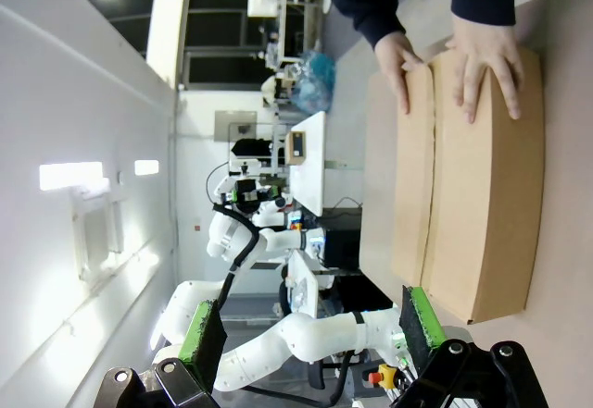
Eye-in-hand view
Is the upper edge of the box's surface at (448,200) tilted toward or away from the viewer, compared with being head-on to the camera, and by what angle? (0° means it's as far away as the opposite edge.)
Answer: 2 degrees away
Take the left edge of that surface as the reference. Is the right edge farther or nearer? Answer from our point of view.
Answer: nearer
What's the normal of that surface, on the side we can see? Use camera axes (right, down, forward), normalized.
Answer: x=-0.99, y=0.00, z=-0.16
